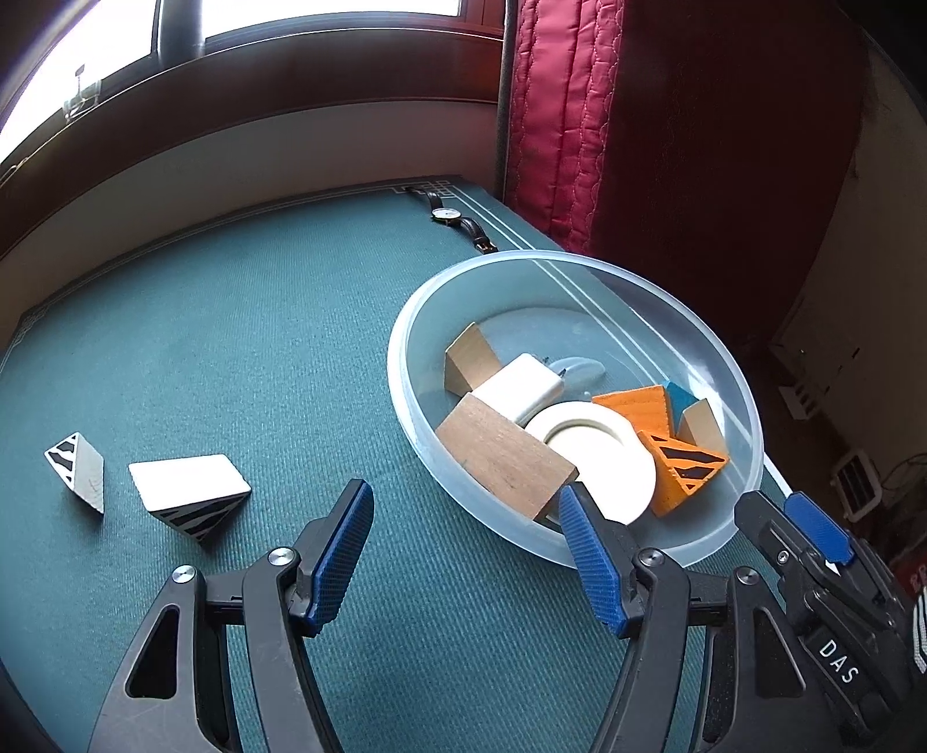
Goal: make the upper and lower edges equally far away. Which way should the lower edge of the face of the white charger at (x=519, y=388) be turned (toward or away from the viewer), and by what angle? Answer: Turn it away from the viewer by 40 degrees
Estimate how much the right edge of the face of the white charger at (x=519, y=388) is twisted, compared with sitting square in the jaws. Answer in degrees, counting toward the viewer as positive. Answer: -4
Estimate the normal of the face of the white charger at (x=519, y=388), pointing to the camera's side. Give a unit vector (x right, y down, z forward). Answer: (0.09, -0.66, -0.75)
